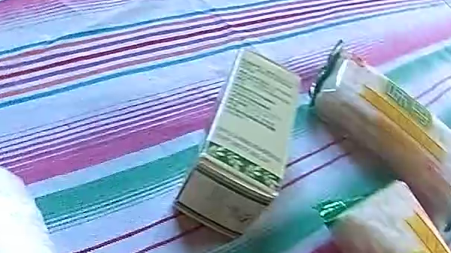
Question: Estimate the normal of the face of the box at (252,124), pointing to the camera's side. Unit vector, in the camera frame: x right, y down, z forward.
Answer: x=0.41, y=-0.62, z=-0.67

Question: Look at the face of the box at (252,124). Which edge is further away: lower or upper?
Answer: the upper edge

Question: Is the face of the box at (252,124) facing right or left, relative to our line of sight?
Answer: right

